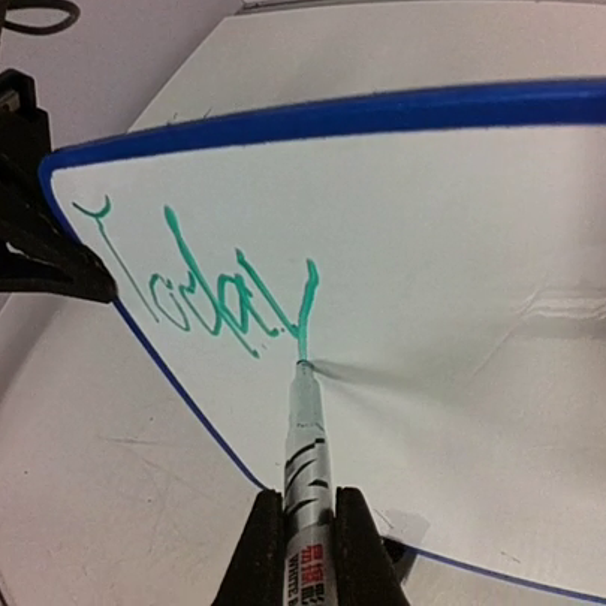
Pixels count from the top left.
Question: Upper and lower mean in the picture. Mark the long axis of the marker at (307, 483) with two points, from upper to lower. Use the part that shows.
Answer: (305, 361) and (308, 605)

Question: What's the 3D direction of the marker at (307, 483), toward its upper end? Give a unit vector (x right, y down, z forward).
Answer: x=0.00, y=-0.37, z=0.93

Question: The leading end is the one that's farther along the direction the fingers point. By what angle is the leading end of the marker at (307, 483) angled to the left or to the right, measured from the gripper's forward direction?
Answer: to the left by 1 degree

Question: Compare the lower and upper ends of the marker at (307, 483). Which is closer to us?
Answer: the lower end

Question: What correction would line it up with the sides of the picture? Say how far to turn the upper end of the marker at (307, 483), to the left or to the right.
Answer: turn it to the right by 1 degree

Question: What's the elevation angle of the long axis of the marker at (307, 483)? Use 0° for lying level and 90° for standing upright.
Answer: 32 degrees

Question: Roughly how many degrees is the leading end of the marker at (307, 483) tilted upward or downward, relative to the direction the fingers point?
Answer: downward by 11 degrees

